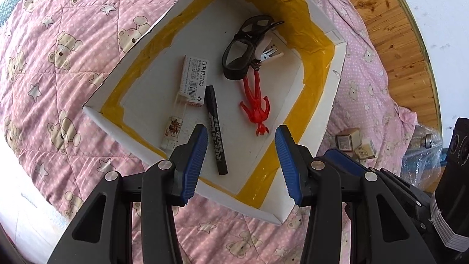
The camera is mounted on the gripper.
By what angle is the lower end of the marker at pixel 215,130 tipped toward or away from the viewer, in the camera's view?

4° away from the viewer.

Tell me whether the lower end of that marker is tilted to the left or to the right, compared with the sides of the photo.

To the right.

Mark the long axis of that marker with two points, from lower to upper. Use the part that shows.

223,174 and 208,85

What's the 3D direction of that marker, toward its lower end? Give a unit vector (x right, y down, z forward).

[0.17, 0.98, 0.10]

